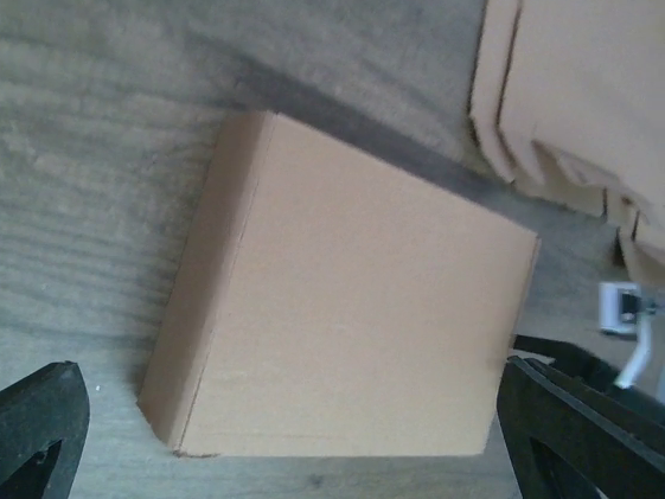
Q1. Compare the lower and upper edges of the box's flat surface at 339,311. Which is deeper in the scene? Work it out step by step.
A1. Normal (right, down, forward): (0.58, 0.14, -0.80)
Result: Lower

